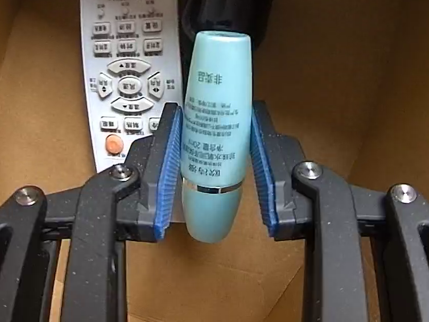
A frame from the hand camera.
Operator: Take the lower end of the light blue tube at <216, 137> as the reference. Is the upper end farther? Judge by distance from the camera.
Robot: No
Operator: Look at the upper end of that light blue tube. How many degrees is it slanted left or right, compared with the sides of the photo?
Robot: Right by 4 degrees
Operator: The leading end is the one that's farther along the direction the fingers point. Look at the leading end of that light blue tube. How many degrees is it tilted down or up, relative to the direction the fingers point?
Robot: Up by 74 degrees
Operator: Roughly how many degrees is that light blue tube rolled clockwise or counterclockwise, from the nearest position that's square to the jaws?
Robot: Clockwise by 4 degrees
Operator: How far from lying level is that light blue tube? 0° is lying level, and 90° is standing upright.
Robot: 1 degree
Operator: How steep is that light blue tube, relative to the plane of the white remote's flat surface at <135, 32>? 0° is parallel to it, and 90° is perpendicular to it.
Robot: 1 degree
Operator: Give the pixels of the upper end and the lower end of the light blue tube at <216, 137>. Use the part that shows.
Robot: <224, 31> and <208, 242>
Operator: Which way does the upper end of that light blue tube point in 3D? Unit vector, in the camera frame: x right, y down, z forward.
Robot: (0.07, -0.92, -0.38)
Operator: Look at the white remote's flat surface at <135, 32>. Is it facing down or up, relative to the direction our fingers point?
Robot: Up
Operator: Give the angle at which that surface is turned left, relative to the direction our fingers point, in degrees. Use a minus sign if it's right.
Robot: 3
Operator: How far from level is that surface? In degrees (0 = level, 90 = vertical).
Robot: 2 degrees
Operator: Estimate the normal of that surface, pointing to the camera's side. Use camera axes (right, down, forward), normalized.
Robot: (-0.06, 0.39, -0.92)
